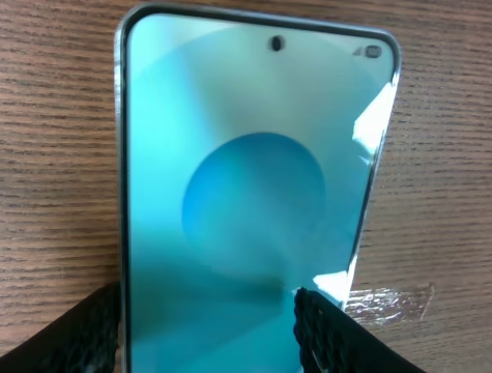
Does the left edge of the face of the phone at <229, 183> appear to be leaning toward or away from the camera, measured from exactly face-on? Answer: Toward the camera.
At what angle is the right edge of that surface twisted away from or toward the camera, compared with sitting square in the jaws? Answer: Away from the camera by 14 deg.
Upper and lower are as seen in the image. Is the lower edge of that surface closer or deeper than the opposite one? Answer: Deeper.
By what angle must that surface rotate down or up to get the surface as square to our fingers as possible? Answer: Turn it down by 7 deg.
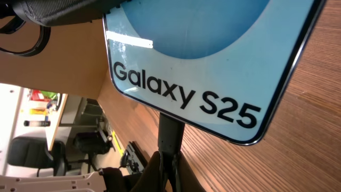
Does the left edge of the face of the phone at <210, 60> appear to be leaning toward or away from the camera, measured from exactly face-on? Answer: Away from the camera.
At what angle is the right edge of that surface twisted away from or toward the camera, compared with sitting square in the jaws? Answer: Toward the camera by 31 deg.
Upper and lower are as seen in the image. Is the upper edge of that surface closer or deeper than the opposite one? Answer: Closer.
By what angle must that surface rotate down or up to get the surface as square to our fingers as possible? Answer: Turn it up by 3 deg.
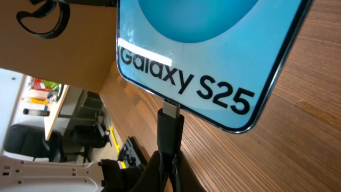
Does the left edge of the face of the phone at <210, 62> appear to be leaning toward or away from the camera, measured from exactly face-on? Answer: Away from the camera.
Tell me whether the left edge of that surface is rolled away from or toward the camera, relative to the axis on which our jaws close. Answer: Away from the camera.
